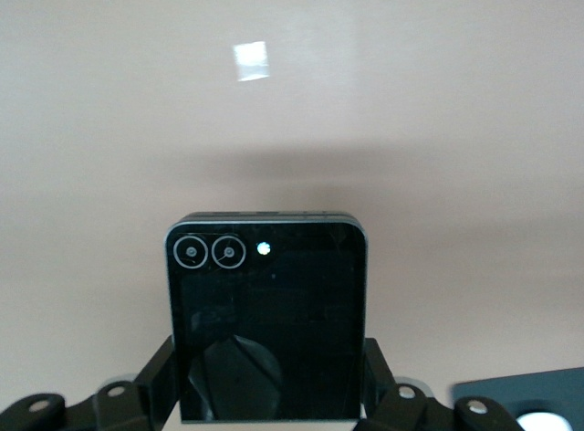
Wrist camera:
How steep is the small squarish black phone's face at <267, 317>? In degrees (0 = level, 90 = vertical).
7°
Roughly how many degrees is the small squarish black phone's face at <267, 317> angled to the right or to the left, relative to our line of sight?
4° left
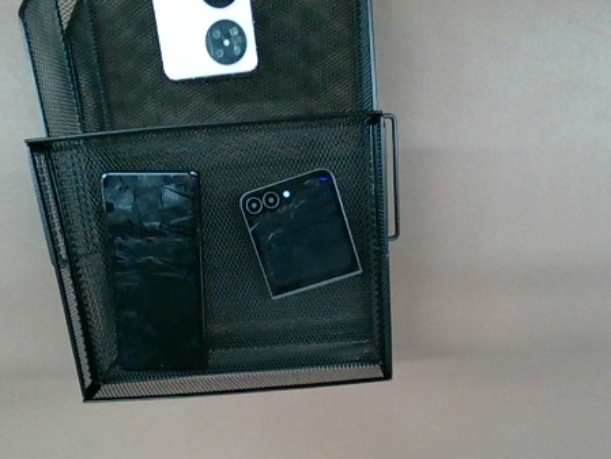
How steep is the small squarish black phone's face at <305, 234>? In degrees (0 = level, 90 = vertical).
8°
